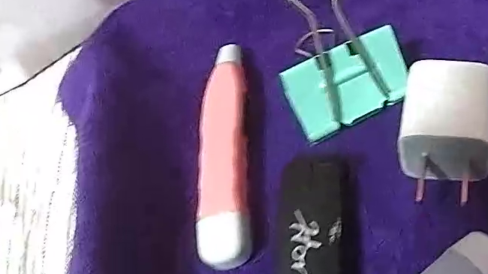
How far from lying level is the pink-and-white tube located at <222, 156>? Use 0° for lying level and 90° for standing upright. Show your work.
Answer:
Ends: lower <226, 269>; upper <228, 44>
Axis, upper to lower (right, down, forward): (0.01, 0.82, -0.57)
Up: (-0.36, -0.55, -0.76)
Result: 1°
